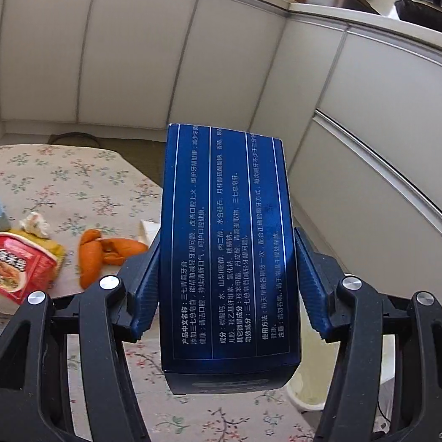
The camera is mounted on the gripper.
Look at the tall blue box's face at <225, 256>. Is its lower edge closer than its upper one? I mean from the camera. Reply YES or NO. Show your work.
Normal (right, down, forward): (0.13, -0.28, -0.95)
Result: YES
